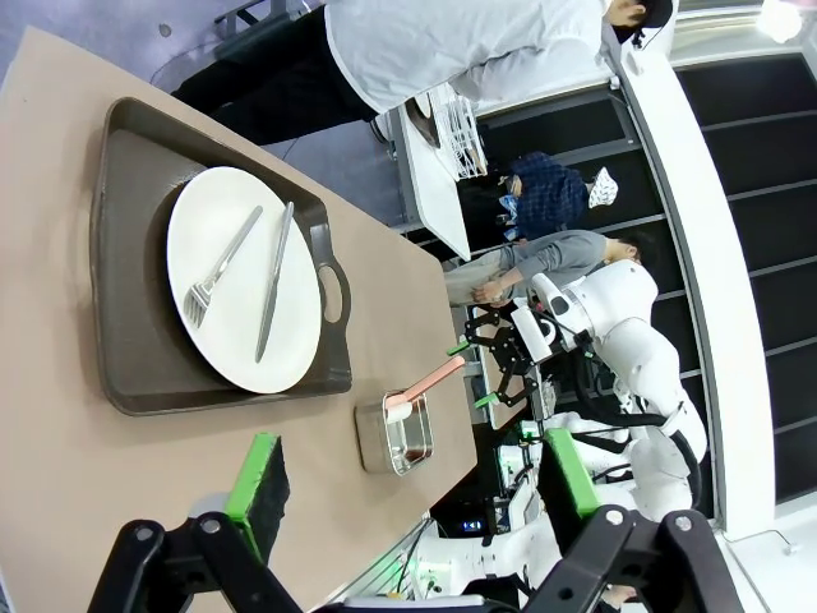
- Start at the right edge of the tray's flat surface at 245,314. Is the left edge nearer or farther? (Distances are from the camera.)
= Nearer
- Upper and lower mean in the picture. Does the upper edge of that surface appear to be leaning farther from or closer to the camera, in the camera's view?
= Farther
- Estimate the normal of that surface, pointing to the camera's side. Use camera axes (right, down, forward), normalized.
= [0.89, -0.22, -0.41]
